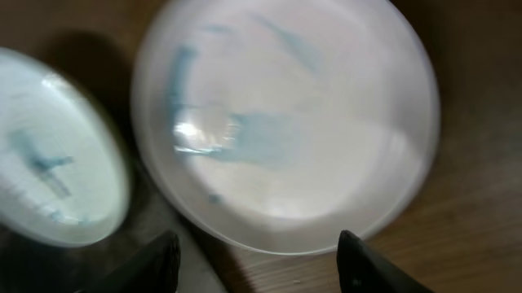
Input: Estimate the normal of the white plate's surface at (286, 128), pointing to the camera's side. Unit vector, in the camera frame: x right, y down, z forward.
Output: (-0.27, 0.27, -0.92)
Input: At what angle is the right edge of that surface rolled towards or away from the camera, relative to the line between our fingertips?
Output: Towards by 16°
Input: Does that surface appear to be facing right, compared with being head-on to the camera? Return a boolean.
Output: False
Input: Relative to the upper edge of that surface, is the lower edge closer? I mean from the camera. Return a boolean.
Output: False
